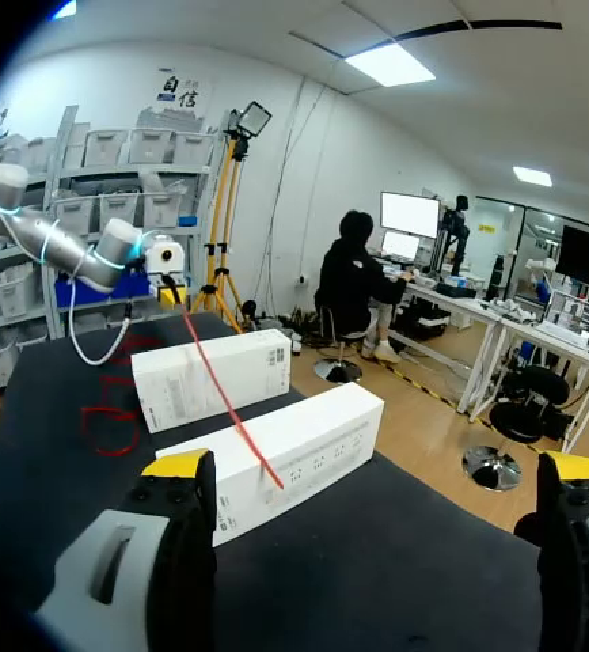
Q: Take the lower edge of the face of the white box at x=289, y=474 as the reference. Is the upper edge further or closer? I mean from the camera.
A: Closer.
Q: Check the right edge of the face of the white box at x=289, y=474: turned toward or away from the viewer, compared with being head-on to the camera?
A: Away.
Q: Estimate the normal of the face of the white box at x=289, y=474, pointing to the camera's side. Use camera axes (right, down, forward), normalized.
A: (0.56, 0.32, -0.77)
